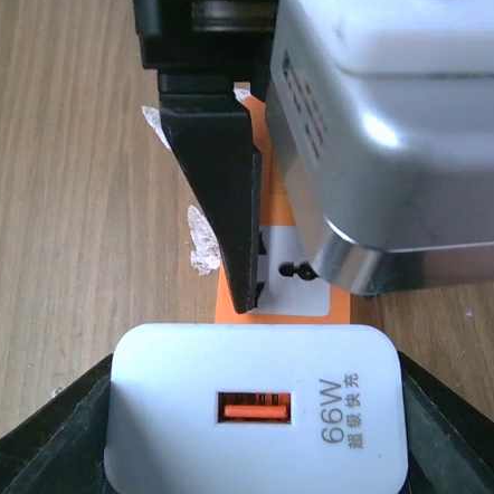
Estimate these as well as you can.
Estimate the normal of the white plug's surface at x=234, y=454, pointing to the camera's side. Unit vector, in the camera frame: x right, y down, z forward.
(-0.06, -0.21, -0.98)
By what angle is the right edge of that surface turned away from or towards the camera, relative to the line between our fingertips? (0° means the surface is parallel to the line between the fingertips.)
towards by 2 degrees
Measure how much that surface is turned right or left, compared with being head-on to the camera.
left by 5 degrees
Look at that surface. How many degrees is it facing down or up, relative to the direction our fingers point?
up by 41 degrees
